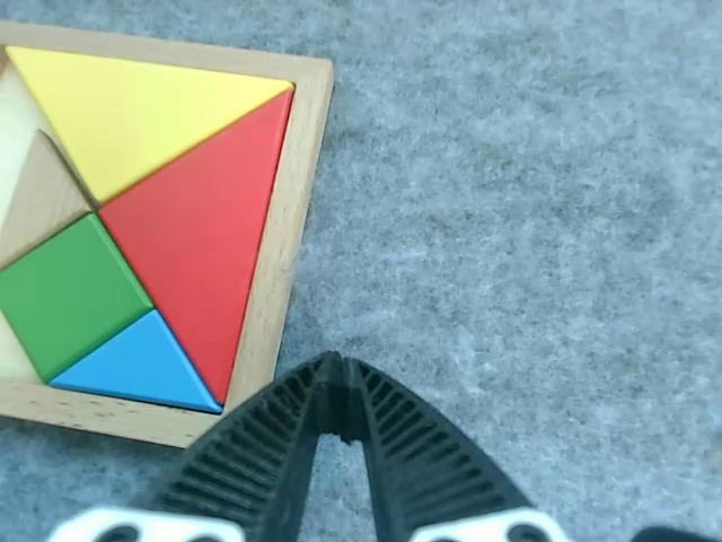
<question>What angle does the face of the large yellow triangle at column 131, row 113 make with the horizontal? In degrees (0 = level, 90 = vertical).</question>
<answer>1°.</answer>
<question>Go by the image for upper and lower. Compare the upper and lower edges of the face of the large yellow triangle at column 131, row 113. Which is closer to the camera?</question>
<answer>The lower edge.</answer>
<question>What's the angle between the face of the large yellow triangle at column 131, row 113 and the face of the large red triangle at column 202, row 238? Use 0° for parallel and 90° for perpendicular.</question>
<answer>2°.</answer>
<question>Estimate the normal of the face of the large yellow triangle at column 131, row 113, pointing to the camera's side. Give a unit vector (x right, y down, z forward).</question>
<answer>(-0.04, -0.27, -0.96)</answer>
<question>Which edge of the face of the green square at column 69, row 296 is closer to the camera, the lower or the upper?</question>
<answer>The lower edge.</answer>
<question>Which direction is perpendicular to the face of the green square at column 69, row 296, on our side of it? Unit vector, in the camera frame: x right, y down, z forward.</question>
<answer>(-0.05, -0.24, -0.97)</answer>
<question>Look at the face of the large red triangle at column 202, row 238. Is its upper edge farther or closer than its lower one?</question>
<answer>Farther.</answer>
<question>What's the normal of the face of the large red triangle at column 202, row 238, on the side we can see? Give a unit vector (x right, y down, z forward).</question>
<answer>(-0.03, -0.24, -0.97)</answer>
